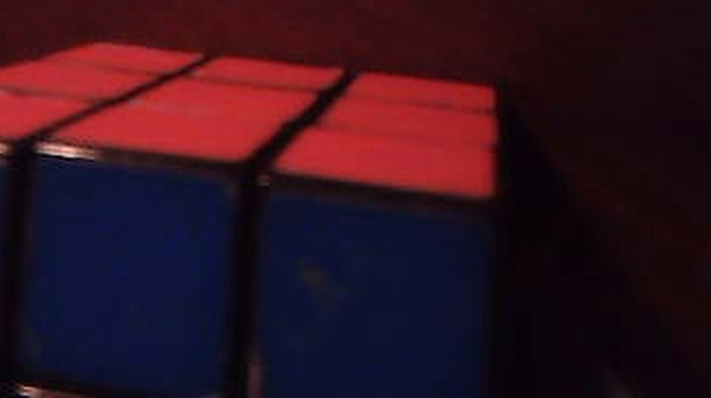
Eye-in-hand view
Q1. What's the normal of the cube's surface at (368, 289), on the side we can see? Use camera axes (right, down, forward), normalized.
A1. (-0.13, 0.25, -0.96)

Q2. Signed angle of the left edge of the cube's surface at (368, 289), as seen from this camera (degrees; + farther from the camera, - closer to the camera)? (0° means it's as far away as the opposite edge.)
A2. 7

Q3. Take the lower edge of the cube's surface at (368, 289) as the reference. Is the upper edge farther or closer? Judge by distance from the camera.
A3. closer

